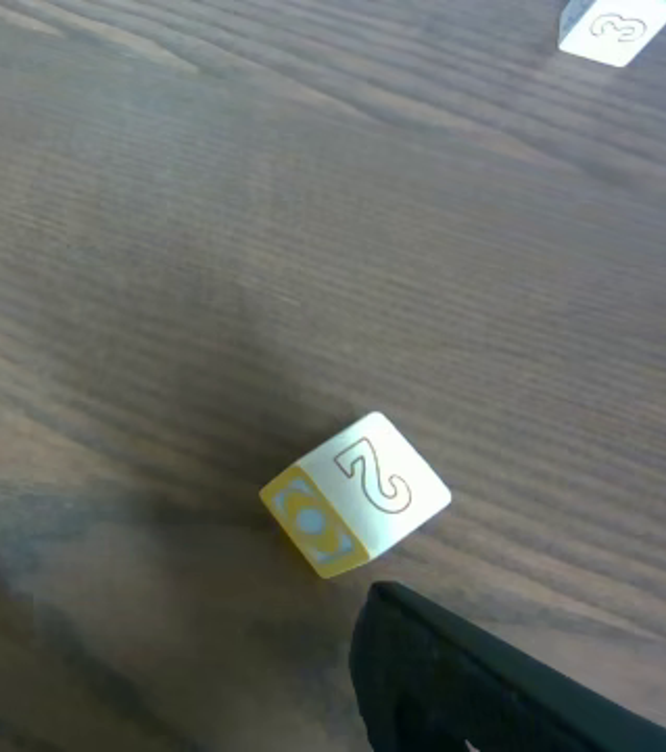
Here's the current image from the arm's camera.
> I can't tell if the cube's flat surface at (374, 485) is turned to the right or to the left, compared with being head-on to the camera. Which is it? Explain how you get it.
Normal (right, down, forward): (0.36, -0.40, -0.84)
Result: to the right
